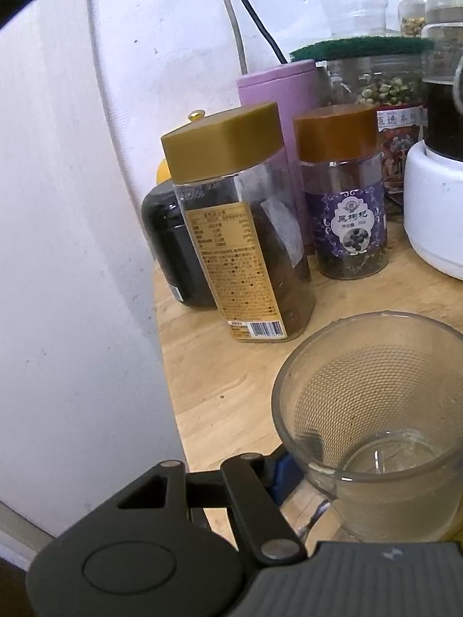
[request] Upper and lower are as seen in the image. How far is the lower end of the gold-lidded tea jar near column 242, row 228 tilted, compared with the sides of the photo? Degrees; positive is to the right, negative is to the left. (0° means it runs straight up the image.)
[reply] 17
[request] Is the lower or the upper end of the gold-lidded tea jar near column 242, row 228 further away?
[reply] Lower
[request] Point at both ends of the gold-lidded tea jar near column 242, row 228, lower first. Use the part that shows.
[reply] column 281, row 342 and column 212, row 113
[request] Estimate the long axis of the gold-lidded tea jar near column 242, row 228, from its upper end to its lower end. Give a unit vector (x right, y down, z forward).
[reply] (0.34, 0.77, 0.54)
